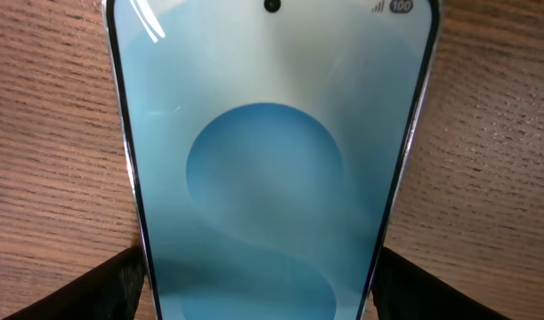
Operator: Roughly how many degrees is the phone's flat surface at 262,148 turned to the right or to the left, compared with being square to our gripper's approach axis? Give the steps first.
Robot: Normal (right, down, forward): [0.05, 0.38, -0.92]
Fingers: [-0.03, -0.44, 0.90]
Result: right by 1 degree
